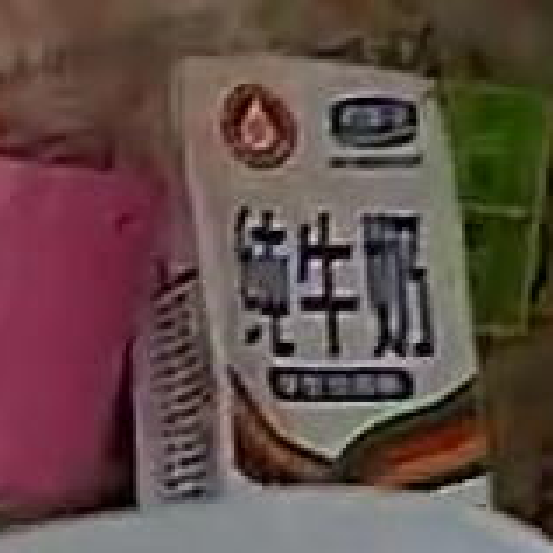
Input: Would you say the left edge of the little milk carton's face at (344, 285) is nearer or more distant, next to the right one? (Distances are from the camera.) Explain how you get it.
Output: Normal (right, down, forward): x=0.31, y=-0.27, z=-0.91
Result: Nearer.
